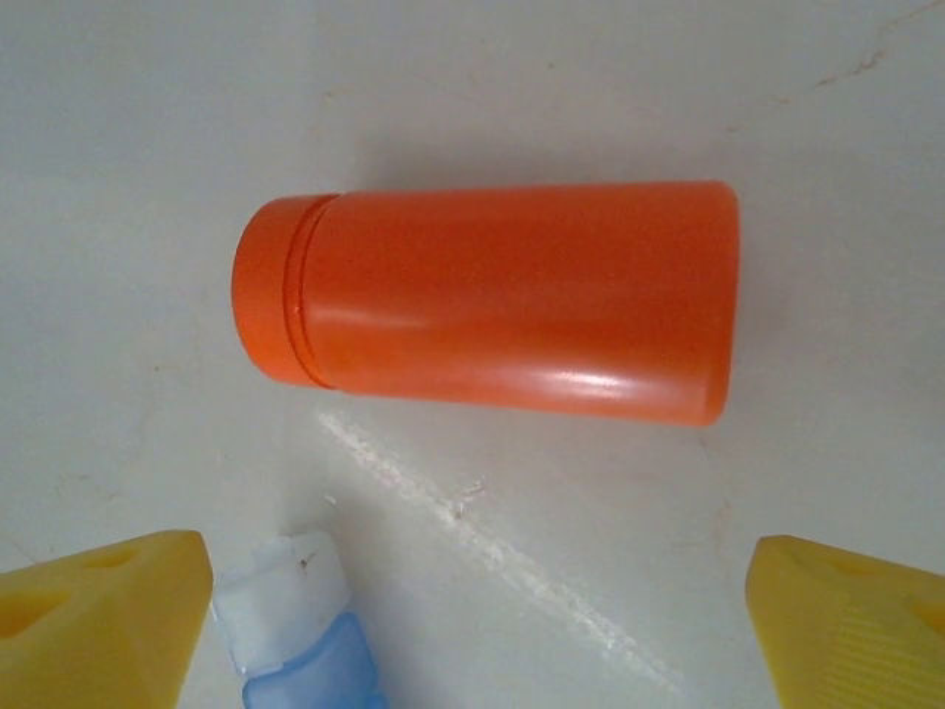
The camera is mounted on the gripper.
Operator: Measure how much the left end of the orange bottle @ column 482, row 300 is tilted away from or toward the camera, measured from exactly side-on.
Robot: away by 17 degrees
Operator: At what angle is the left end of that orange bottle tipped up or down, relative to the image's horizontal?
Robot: up by 4 degrees
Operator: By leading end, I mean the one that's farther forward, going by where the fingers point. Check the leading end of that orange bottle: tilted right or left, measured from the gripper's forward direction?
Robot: left
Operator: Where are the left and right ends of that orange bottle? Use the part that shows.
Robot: column 231, row 283 and column 735, row 317
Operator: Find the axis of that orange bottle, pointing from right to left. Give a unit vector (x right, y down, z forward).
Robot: [-0.96, -0.09, 0.26]
